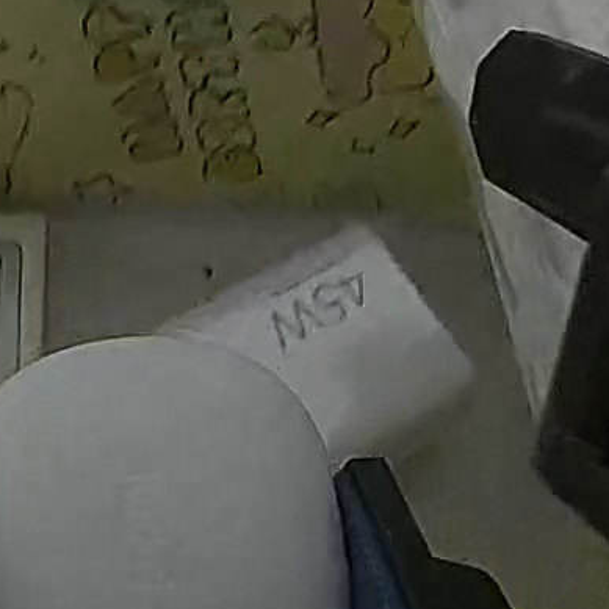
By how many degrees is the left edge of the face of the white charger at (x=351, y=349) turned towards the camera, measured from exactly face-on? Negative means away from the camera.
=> 8
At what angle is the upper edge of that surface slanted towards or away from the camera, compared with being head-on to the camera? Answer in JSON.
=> {"direction": "away", "degrees": 23}
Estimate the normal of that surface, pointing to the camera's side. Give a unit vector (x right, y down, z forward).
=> x=0.08, y=-0.44, z=-0.90
